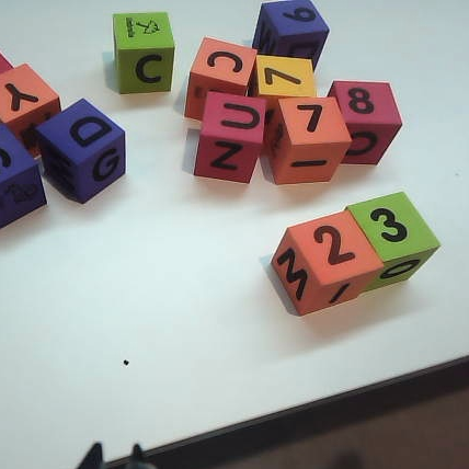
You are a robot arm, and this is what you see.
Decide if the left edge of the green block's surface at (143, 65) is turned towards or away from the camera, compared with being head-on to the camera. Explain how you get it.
Normal (right, down, forward): [0.22, 0.83, -0.52]
Result: towards
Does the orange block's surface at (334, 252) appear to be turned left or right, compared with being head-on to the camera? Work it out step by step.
Normal (right, down, forward): [0.18, -0.54, -0.83]
Result: right
